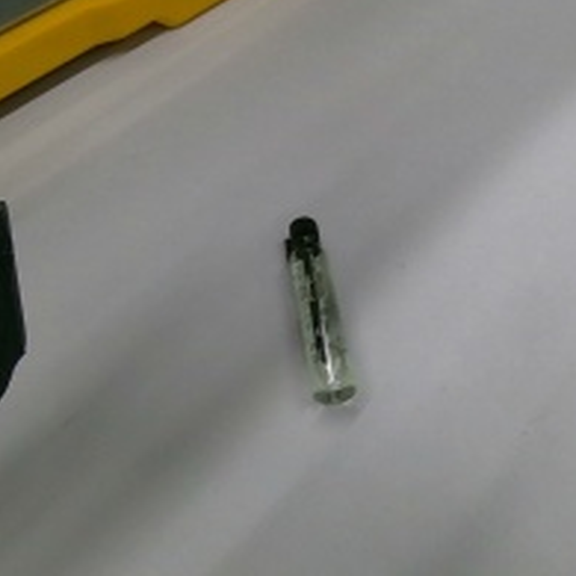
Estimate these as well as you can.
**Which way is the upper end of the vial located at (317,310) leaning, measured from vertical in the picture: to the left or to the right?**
To the left.

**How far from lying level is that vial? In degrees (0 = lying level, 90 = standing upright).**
5 degrees.

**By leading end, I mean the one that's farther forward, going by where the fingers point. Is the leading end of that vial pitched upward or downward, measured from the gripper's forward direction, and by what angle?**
Upward by 37 degrees.

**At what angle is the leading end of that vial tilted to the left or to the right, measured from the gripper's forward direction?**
To the left by 12 degrees.

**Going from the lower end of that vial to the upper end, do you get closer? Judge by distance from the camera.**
Nope.

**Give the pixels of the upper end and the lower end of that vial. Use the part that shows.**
(297,220) and (337,404)

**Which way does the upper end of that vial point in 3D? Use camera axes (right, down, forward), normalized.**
(-0.17, -0.85, 0.49)

